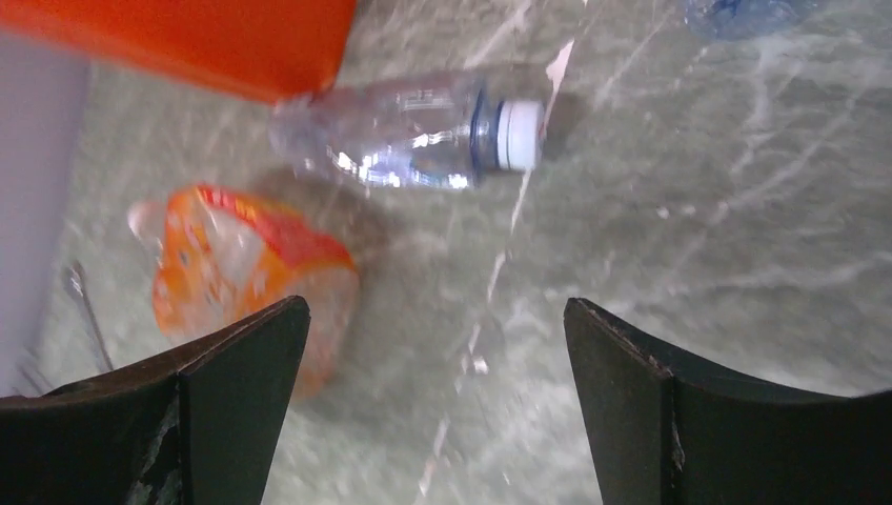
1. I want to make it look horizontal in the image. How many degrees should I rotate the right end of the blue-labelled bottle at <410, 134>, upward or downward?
turn it 3° down
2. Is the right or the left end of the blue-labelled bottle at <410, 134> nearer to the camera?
right
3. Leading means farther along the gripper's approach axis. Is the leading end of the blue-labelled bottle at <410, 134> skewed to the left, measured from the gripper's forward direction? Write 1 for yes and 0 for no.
1
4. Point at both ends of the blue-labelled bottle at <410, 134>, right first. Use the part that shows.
<543, 127> and <271, 142>
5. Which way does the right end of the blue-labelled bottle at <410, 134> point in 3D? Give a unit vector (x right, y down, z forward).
x=0.87, y=0.08, z=-0.48
